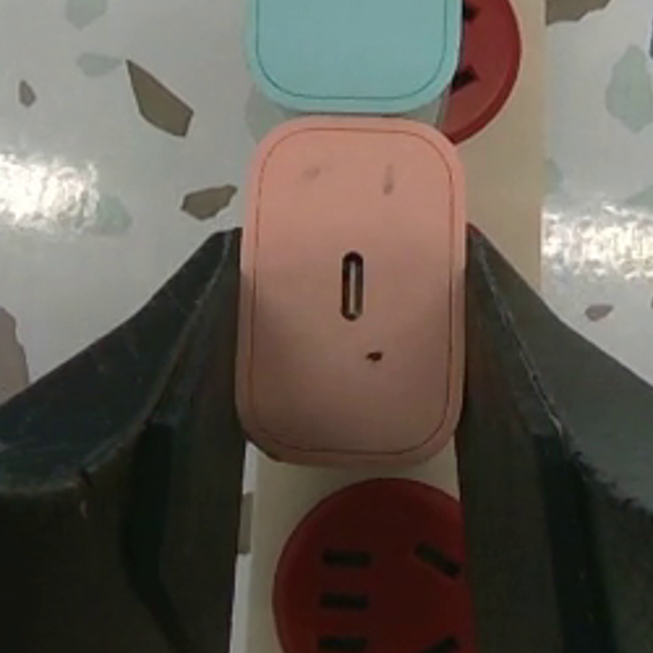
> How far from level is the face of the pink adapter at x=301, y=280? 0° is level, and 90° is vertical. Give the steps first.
Normal (right, down, forward): [-0.07, 0.02, -1.00]
Up: [0.00, 0.02, -1.00]
Result: 4 degrees.
